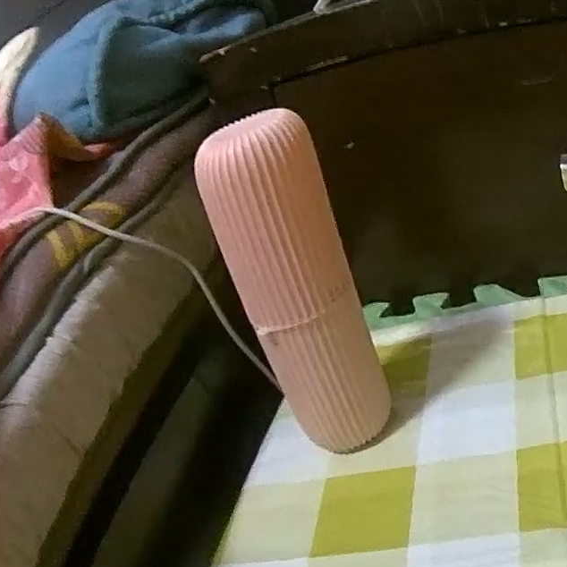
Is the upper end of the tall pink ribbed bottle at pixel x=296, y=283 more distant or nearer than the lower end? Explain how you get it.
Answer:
Ends: upper x=242, y=119; lower x=362, y=444
Axis, lower to upper (right, down, forward): (-0.35, -0.84, -0.42)
Result: Nearer.
